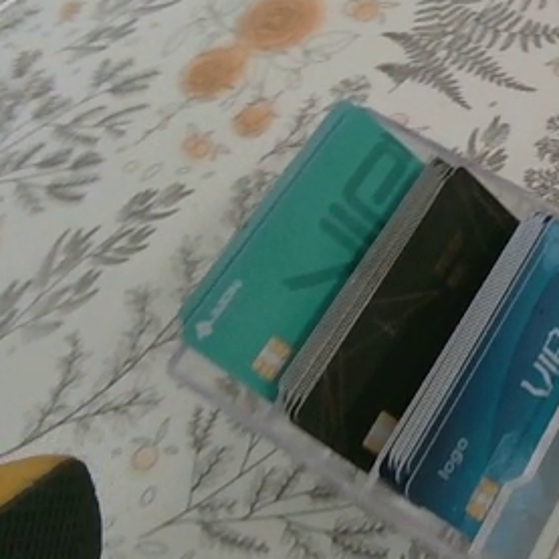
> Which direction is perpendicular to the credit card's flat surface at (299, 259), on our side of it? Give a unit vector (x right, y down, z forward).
(0.25, -0.05, -0.97)
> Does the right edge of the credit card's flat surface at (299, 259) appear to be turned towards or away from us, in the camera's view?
away
